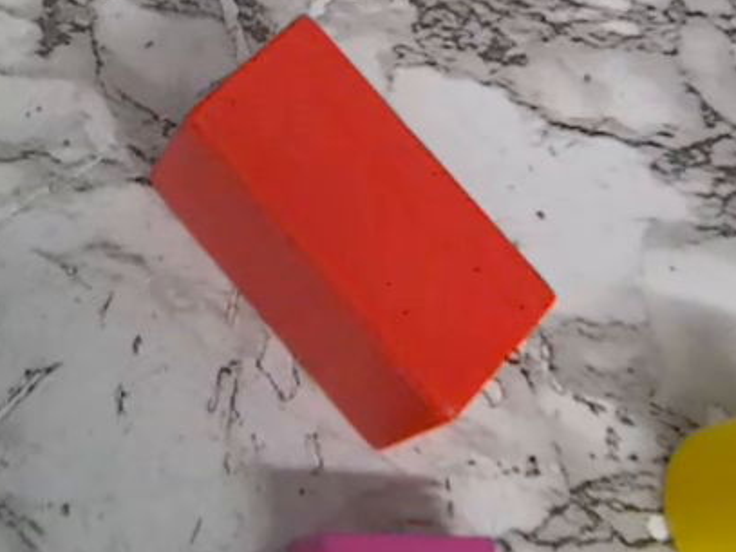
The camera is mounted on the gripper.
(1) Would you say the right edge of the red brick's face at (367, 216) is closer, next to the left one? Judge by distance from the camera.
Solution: no
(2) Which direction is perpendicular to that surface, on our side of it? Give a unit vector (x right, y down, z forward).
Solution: (0.37, -0.27, -0.89)
